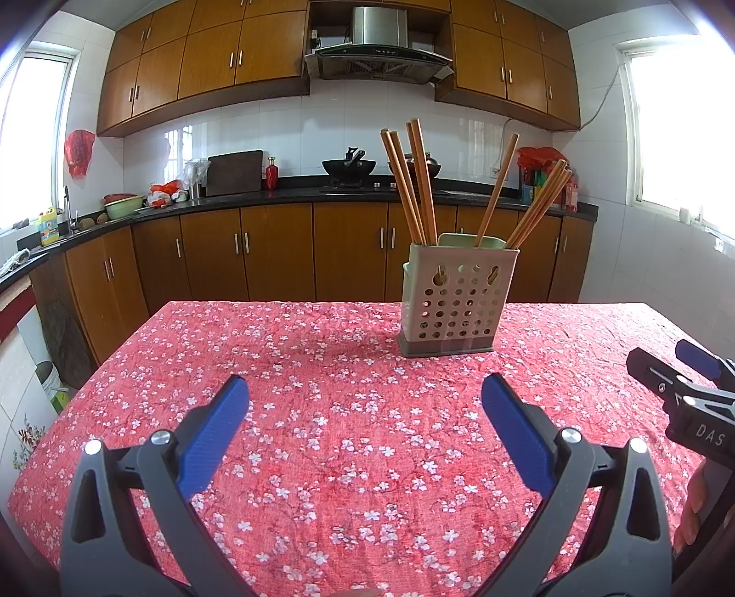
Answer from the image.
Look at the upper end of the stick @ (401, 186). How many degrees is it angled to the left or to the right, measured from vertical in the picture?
16 degrees left.
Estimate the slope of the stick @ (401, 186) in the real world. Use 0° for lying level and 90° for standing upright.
63 degrees.
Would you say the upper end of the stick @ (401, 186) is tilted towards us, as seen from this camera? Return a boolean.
True
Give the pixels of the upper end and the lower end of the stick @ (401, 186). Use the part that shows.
(383, 128) and (417, 245)
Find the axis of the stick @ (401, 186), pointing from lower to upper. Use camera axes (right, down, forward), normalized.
(-0.31, -0.69, -0.65)
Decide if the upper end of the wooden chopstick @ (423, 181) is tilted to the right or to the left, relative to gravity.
Left.
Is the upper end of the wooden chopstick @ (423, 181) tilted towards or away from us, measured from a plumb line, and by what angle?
30 degrees towards.
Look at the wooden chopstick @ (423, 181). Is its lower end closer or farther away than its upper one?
Farther away.
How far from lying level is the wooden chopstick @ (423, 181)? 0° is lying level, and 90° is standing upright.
58 degrees.
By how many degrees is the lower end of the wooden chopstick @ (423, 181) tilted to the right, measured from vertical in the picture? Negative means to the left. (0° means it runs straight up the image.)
10
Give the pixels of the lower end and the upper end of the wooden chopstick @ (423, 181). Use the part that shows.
(433, 245) and (411, 119)
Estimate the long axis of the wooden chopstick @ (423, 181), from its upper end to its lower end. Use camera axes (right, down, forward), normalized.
(0.26, 0.60, 0.76)
